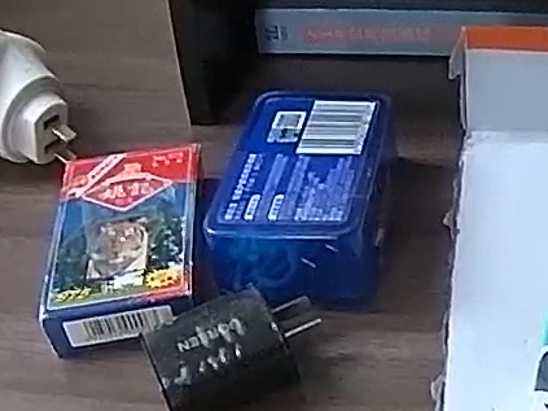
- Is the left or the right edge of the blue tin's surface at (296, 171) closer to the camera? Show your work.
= Normal (right, down, forward): [-0.16, -0.78, -0.60]
Result: Right
